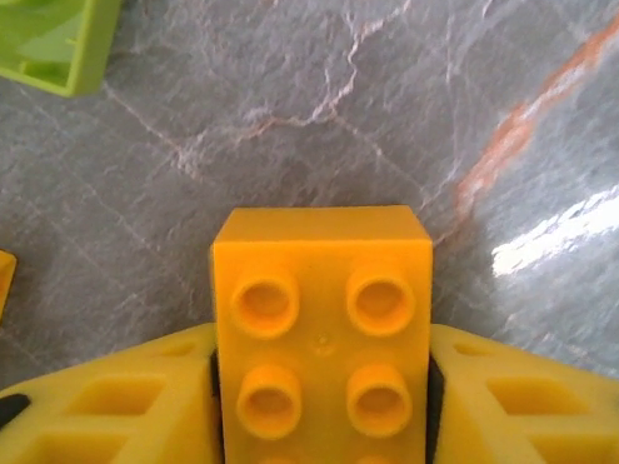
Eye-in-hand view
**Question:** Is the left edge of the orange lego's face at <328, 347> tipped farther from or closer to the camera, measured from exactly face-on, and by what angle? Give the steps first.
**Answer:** Normal (right, down, forward): (-0.03, 0.26, -0.97)
Result: 0°

